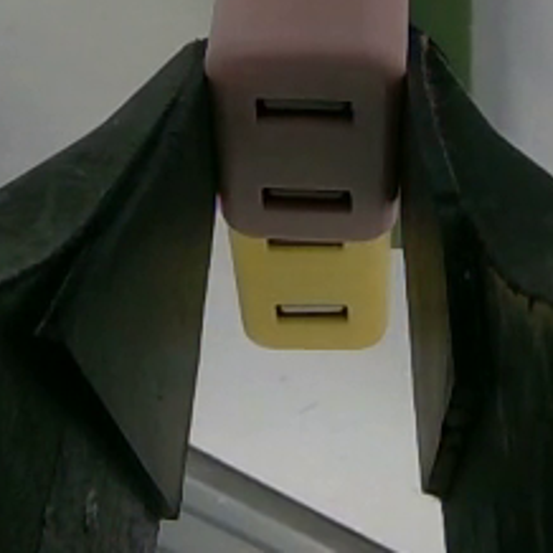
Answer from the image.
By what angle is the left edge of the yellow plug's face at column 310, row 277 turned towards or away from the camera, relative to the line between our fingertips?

Towards the camera by 1°

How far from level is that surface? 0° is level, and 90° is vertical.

7°

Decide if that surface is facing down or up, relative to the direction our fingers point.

Up

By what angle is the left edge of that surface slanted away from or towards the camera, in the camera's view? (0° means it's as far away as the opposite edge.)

Away from the camera by 1°

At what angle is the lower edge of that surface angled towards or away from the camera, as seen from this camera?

Away from the camera by 53°

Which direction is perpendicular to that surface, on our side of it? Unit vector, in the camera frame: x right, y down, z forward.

[-0.03, 0.80, -0.60]

